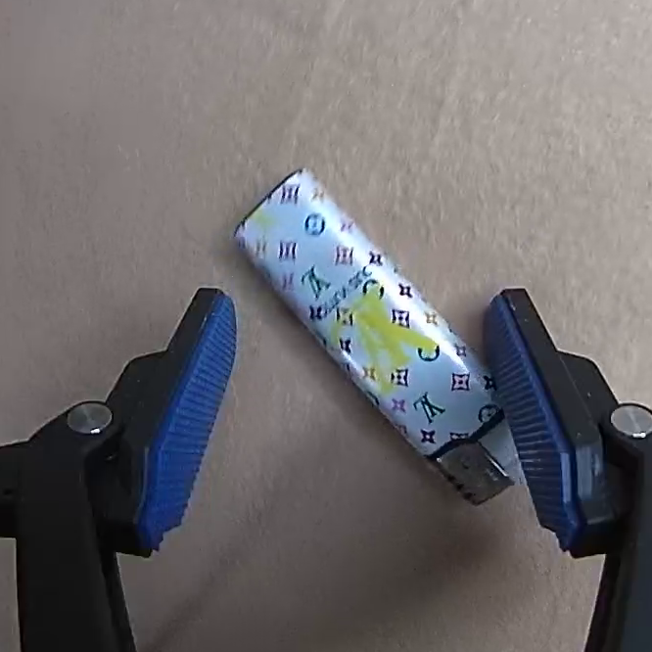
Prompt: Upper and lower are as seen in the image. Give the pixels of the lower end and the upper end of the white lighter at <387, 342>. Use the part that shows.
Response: <511, 485> and <268, 193>

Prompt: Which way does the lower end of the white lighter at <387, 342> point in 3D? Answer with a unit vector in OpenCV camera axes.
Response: x=0.62, y=0.78, z=-0.06

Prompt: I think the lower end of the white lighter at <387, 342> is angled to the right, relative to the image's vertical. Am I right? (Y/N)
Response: Y

